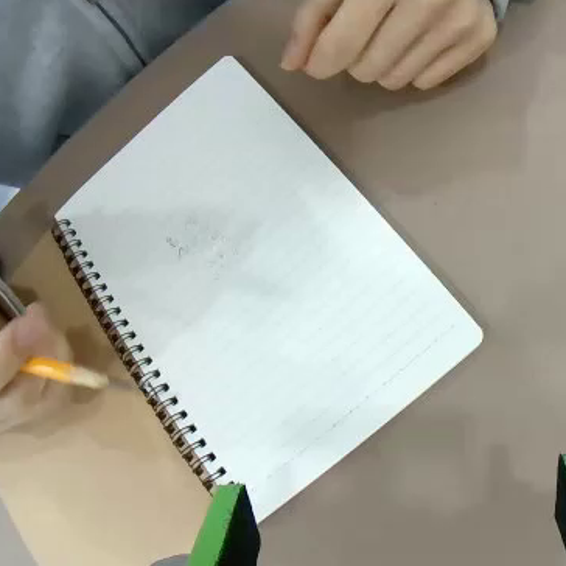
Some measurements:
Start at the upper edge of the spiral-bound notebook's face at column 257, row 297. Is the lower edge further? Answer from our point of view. No
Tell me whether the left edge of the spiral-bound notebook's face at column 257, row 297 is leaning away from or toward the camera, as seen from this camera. Away from the camera
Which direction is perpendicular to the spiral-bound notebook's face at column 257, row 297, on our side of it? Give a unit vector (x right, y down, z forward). [-0.32, -0.19, -0.93]
